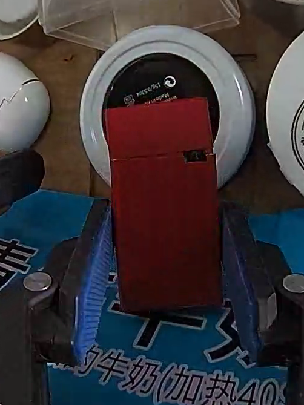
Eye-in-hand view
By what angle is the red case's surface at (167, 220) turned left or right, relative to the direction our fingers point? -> 0°
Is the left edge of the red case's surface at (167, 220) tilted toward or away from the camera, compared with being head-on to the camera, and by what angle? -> 0°
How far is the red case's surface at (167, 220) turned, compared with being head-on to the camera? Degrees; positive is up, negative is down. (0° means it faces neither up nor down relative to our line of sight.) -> -14
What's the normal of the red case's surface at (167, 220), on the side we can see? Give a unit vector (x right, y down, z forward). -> (-0.03, 0.20, -0.98)
